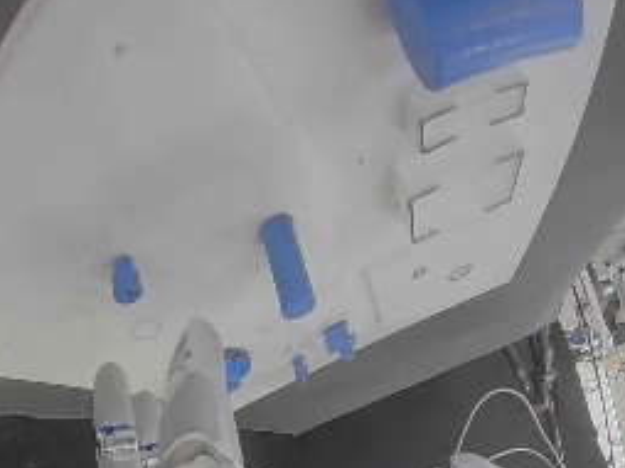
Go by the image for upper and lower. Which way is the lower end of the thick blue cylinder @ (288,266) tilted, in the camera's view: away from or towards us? Towards.
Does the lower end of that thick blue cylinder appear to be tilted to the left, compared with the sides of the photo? No.
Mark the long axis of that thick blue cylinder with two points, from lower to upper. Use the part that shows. (302,316) and (272,217)
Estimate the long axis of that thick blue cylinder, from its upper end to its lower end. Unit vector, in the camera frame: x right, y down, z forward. [0.33, 0.79, -0.52]
